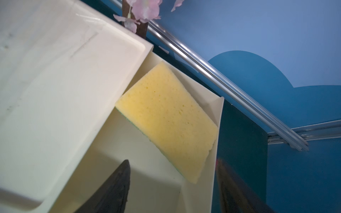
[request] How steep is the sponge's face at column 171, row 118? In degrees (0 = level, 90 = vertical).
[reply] 9°
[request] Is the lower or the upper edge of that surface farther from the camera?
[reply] The upper edge
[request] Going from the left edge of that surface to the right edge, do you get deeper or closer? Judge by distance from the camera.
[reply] Deeper
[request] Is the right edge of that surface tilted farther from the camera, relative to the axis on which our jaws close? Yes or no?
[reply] Yes
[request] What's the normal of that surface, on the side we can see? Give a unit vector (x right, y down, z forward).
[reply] [0.41, -0.21, -0.89]
